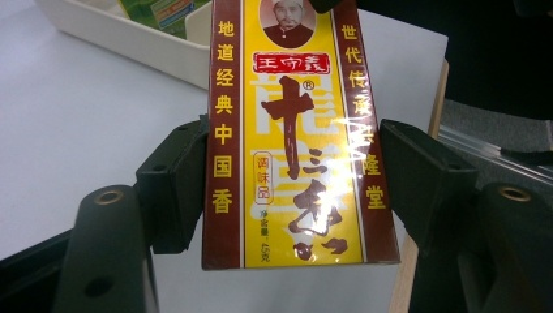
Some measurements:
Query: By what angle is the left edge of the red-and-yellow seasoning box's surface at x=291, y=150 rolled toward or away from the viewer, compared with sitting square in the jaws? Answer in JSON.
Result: {"direction": "toward", "degrees": 6}
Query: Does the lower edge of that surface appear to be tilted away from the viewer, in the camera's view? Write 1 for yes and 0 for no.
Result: 0
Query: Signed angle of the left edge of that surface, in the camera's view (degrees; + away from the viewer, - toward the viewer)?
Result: -10
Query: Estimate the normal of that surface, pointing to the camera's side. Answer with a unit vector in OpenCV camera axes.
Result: [0.11, -0.32, -0.94]
